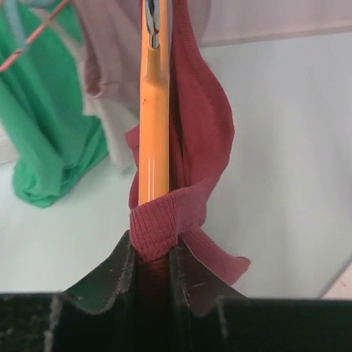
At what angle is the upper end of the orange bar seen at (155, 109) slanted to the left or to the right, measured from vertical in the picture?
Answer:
2 degrees right
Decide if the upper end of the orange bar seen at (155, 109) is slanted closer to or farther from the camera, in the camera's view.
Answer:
Farther
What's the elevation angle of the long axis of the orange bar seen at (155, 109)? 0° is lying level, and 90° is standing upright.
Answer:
16 degrees
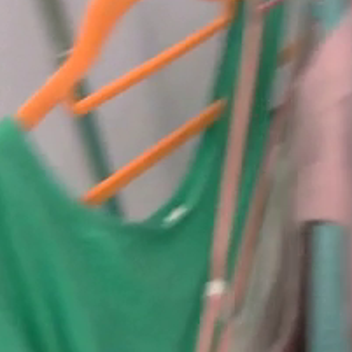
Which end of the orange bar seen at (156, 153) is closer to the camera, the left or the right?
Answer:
Left
